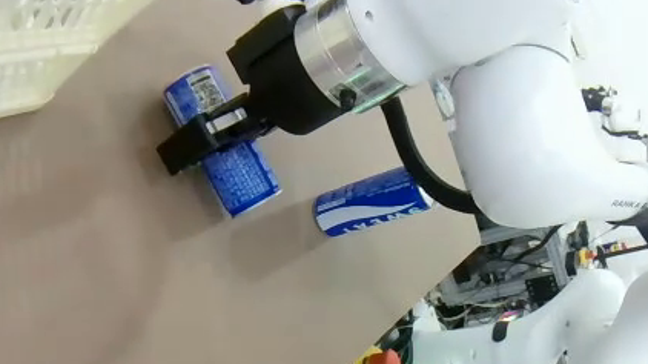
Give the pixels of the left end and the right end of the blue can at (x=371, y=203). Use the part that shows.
(x=315, y=220) and (x=428, y=186)
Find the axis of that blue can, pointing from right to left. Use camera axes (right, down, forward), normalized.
[-0.80, 0.29, 0.53]
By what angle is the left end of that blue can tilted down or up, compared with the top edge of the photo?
Down by 17°.
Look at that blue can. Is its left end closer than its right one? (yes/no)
No.
